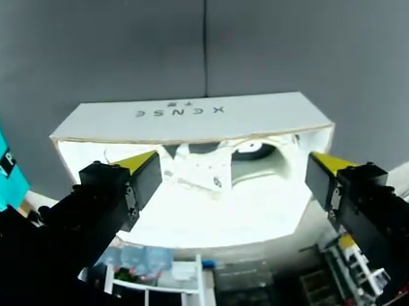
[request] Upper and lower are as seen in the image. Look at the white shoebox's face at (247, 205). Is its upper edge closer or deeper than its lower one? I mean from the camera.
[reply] closer
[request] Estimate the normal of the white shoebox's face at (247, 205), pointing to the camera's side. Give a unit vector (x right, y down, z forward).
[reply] (0.01, 0.65, -0.76)
